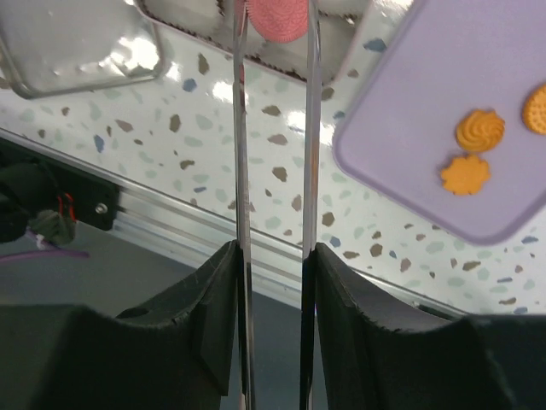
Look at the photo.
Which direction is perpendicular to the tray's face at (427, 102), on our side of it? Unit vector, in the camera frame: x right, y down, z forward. x=-0.17, y=0.44, z=-0.88
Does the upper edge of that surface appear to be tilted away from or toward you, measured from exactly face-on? Toward me.
